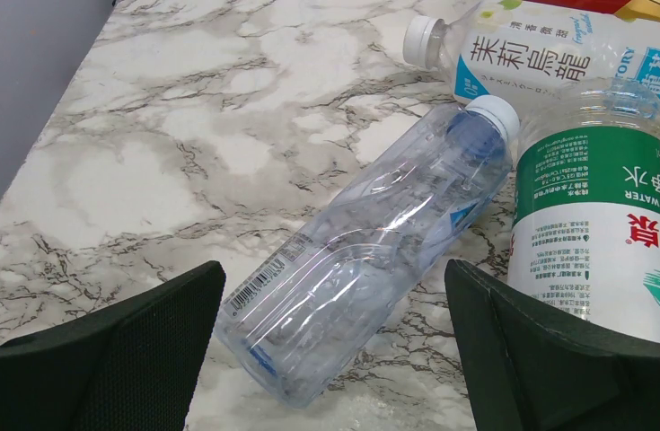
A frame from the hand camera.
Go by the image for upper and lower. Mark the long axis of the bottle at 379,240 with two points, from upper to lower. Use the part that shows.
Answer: 507,103 and 251,375
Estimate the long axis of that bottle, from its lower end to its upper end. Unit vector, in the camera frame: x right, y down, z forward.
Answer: [0.69, -0.66, 0.29]
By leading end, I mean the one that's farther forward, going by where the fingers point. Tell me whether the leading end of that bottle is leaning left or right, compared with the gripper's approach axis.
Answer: Right
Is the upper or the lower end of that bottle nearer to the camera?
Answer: The lower end
